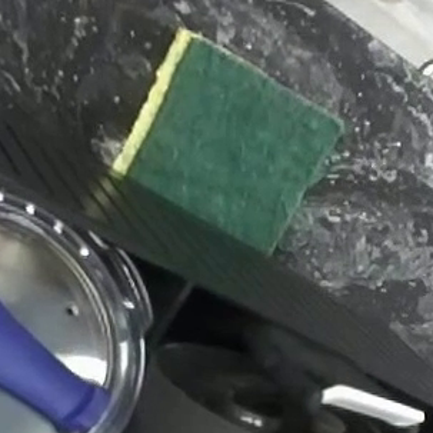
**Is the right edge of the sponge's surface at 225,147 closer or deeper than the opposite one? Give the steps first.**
Normal (right, down, forward): [0.31, 0.31, -0.90]
Result: deeper

